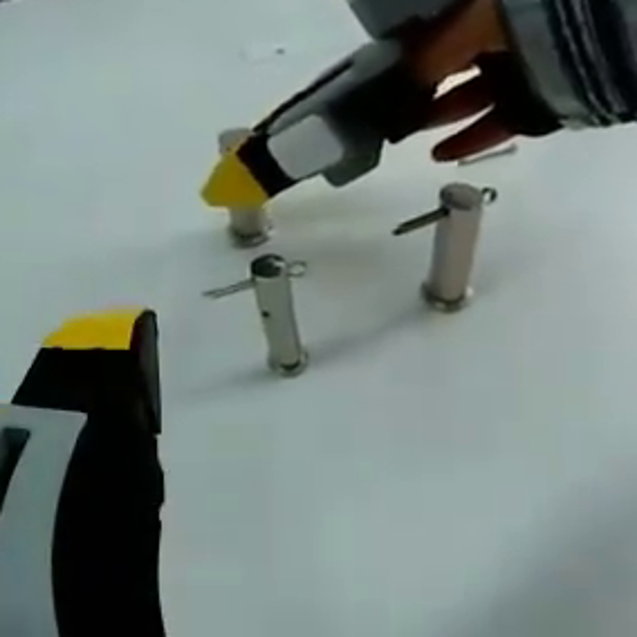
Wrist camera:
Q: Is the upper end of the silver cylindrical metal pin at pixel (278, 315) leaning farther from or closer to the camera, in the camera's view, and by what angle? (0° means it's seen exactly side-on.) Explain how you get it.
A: Ends: upper (267, 255); lower (291, 374)
Axis, lower to upper (right, down, forward): [-0.06, -0.61, -0.79]
Result: closer to the camera by 52°
